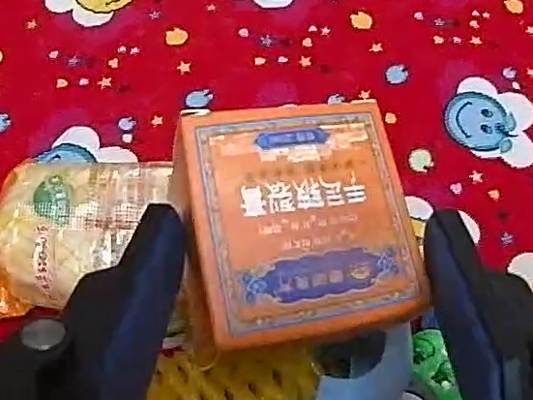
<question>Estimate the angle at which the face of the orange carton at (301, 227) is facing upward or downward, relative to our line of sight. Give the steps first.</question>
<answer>Normal (right, down, forward): (0.17, -0.28, -0.94)
Result: Up by 14°</answer>
